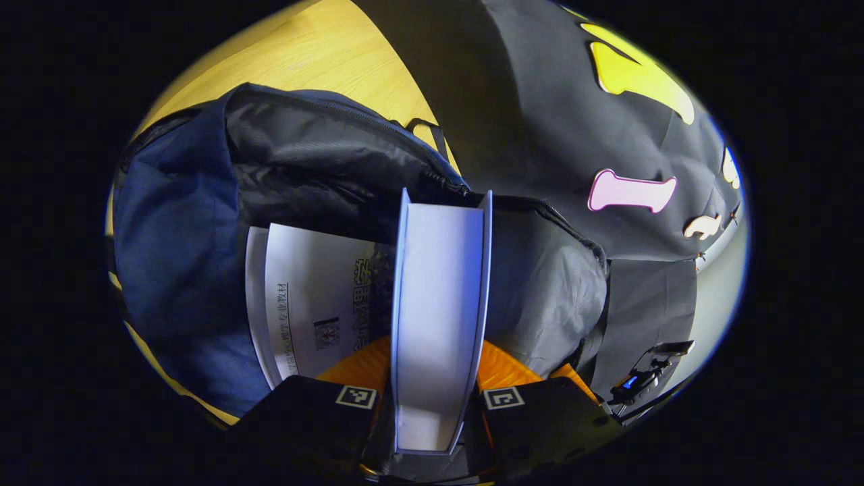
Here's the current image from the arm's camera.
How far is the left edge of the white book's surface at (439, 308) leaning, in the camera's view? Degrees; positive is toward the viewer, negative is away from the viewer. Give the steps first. Normal (right, down, forward): (0.00, -0.11, -0.99)
Result: 2
